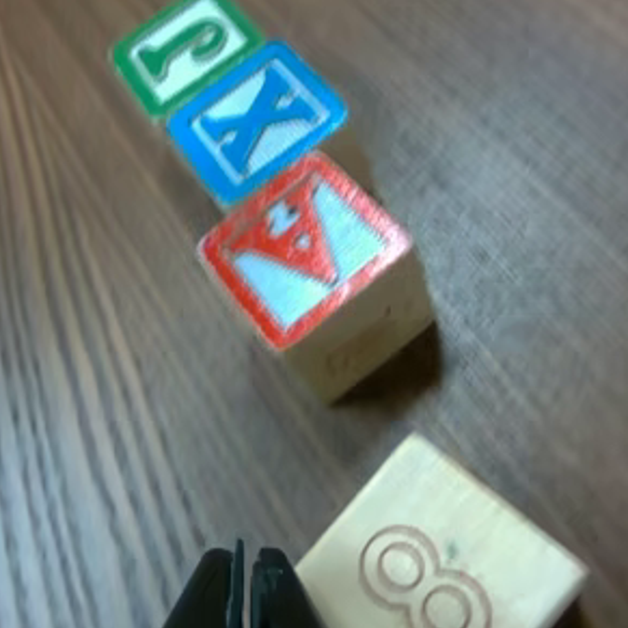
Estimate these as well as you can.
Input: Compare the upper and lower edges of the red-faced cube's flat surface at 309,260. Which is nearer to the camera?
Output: lower
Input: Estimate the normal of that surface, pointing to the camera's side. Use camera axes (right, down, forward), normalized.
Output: x=-0.27, y=-0.41, z=-0.87
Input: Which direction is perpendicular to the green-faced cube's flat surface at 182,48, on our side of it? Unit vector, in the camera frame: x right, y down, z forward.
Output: x=-0.27, y=-0.40, z=-0.88
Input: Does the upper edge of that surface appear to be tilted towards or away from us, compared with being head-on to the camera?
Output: away
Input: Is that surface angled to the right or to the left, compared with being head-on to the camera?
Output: left
